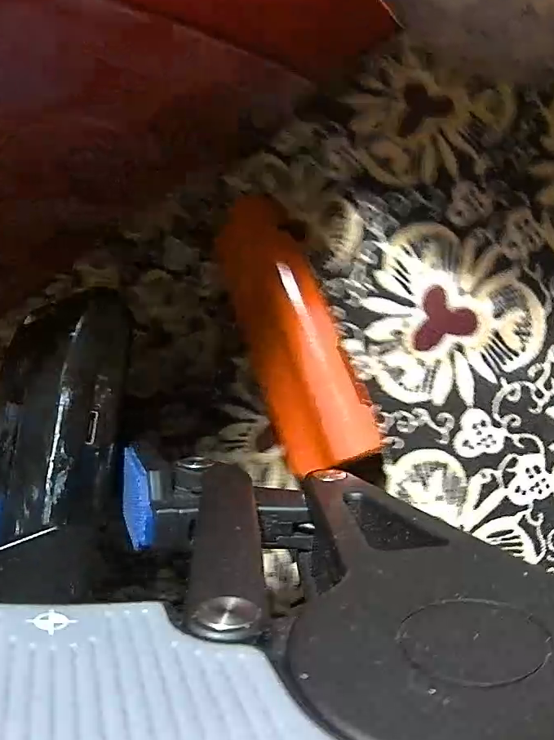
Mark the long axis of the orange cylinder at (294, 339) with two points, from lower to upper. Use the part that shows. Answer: (339, 482) and (240, 198)
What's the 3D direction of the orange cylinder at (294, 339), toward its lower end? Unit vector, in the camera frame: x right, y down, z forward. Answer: [0.30, 0.90, -0.30]
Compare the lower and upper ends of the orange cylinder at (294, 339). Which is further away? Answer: the upper end
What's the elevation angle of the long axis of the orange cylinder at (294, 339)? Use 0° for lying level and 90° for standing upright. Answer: 3 degrees
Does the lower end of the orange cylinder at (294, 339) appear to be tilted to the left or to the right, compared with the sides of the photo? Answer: to the right
